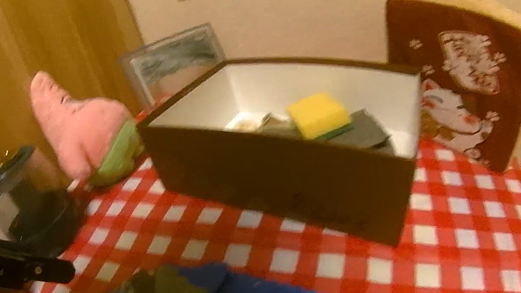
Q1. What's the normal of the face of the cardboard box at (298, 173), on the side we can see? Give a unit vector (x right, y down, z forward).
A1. (-0.43, 0.56, -0.71)

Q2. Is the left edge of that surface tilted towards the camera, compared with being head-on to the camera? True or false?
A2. False

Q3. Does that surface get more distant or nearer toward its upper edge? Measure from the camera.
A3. Nearer

